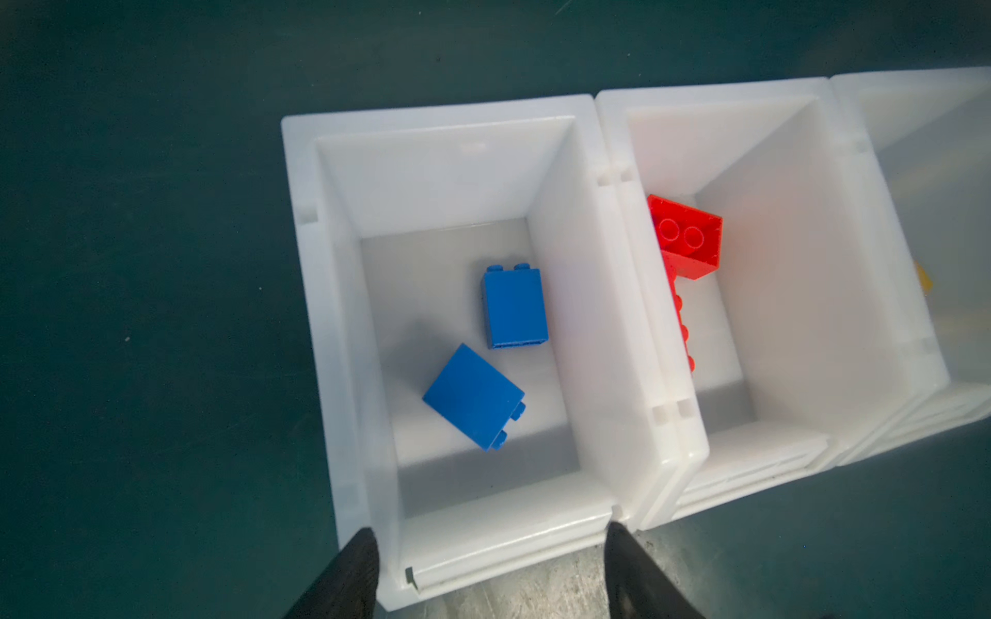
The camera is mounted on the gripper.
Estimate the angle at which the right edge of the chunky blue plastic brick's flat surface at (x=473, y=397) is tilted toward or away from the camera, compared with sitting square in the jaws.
away from the camera by 2°
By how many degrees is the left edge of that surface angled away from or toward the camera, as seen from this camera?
0°
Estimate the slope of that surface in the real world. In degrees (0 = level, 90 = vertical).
6°
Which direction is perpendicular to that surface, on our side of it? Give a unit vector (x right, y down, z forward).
[0.05, -0.18, -0.98]
